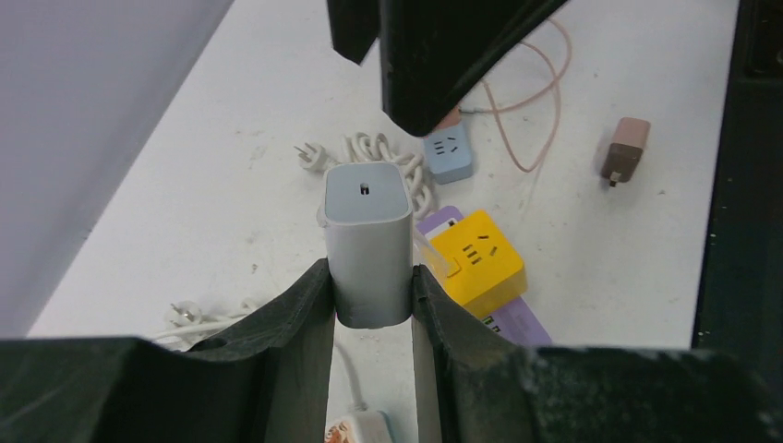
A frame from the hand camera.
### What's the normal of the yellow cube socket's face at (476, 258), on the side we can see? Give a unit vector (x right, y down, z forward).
[-0.30, -0.41, -0.86]

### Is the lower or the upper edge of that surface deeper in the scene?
The upper edge.

